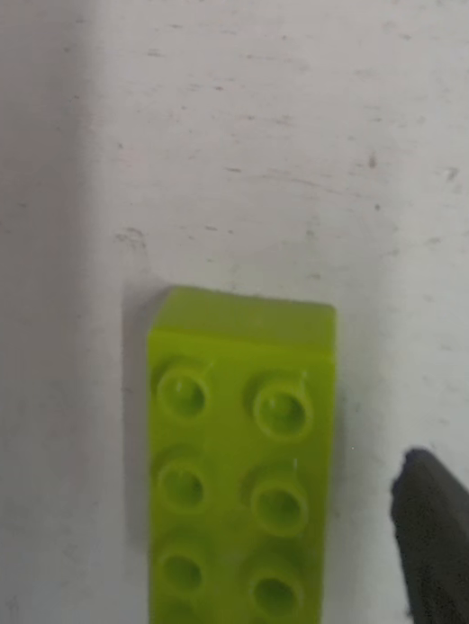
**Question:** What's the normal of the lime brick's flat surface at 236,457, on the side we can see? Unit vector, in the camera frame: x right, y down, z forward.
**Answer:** x=-0.12, y=0.44, z=-0.89

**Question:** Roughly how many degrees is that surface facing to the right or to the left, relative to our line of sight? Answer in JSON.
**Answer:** {"direction": "left", "degrees": 9}

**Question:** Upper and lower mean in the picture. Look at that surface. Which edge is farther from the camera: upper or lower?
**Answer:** lower

